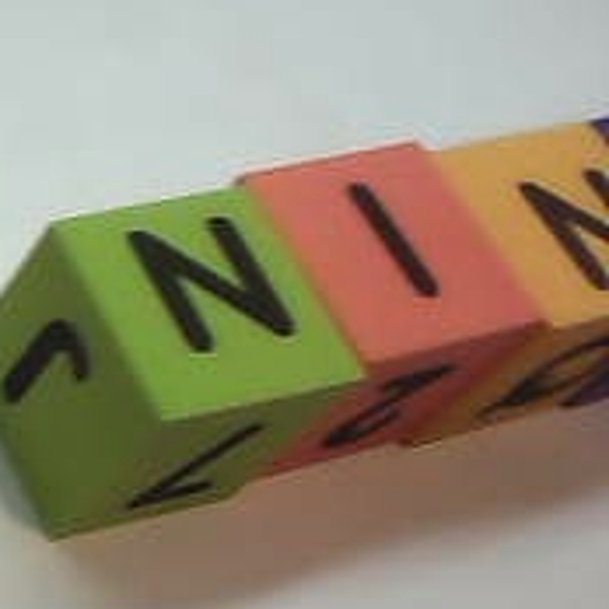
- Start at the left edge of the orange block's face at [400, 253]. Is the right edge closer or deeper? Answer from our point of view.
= Deeper
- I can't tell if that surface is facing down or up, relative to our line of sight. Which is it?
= Up
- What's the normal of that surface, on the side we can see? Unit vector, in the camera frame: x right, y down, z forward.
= x=0.51, y=-0.57, z=-0.64
